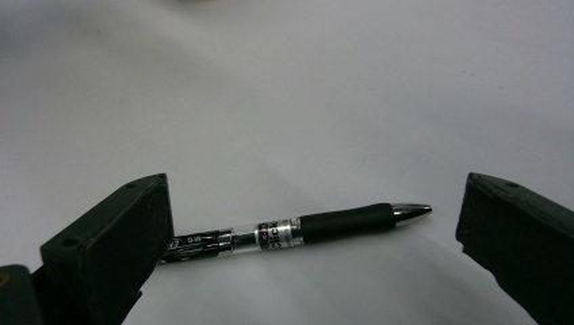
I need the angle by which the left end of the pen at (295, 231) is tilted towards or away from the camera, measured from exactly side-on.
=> 6° away
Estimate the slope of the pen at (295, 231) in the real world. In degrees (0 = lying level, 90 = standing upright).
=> 0°
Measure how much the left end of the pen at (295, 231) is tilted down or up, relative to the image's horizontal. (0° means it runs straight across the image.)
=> 9° down
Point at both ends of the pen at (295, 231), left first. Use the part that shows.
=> (159, 252) and (431, 209)
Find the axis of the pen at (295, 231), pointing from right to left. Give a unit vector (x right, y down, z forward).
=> x=-0.98, y=0.17, z=0.08
